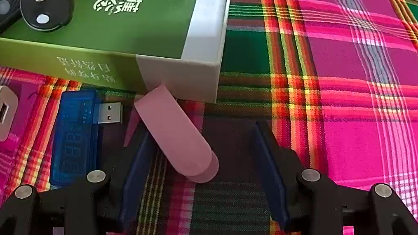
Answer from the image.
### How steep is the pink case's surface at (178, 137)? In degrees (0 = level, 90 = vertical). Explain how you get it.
Normal (right, down, forward): [-0.03, -0.38, -0.93]
Up: [0.02, -0.42, -0.91]
Result: 4°.

